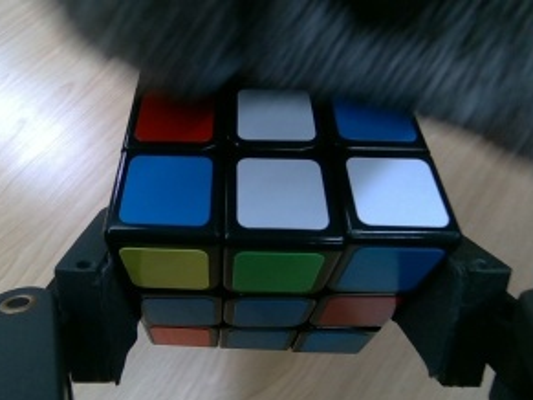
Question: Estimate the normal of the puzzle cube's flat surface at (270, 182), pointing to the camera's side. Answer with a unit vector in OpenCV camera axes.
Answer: [0.07, -0.54, -0.84]

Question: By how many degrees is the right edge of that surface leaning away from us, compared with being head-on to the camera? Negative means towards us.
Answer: 6

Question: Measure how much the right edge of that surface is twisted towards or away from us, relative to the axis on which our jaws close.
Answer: 1 degree towards us

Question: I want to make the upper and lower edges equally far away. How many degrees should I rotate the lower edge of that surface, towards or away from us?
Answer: turn it 36 degrees away from us

